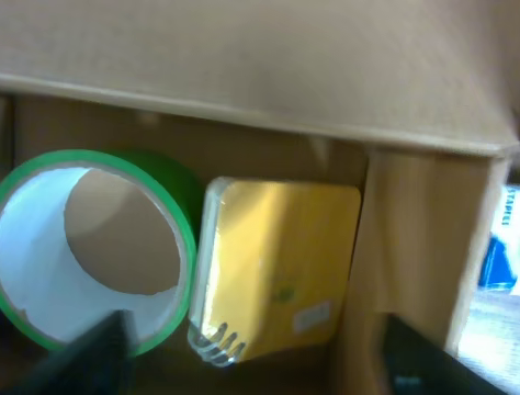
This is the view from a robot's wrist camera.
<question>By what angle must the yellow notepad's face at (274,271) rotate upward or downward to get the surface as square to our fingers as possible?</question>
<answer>Turn it 13 degrees down.</answer>
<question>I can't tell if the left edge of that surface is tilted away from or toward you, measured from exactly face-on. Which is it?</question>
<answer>Toward.</answer>
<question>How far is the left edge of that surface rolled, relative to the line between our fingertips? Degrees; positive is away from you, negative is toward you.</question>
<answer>-34</answer>
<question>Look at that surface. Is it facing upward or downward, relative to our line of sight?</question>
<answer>Down.</answer>
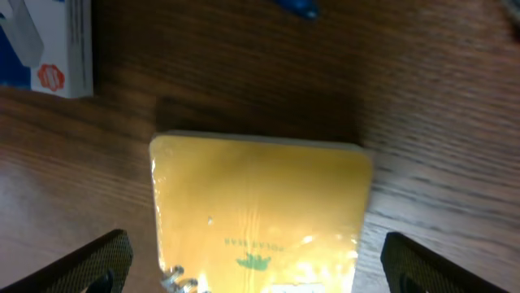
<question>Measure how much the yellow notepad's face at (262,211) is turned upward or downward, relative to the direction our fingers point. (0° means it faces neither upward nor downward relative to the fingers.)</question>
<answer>8 degrees up.</answer>
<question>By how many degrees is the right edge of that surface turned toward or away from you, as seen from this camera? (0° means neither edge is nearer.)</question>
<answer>5 degrees toward.</answer>
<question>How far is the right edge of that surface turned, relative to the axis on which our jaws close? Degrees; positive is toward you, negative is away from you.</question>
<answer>5</answer>
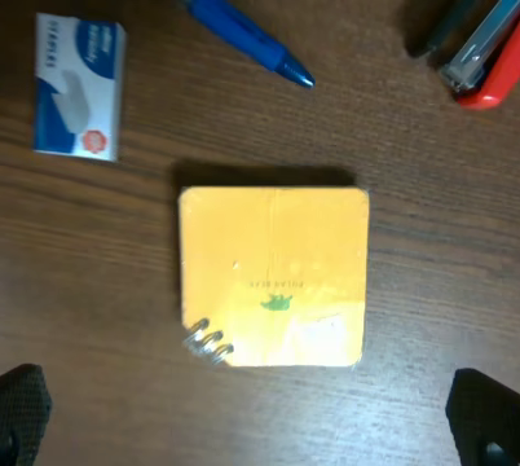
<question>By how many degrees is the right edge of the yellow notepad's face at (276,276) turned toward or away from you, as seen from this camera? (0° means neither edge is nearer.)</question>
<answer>7 degrees away.</answer>
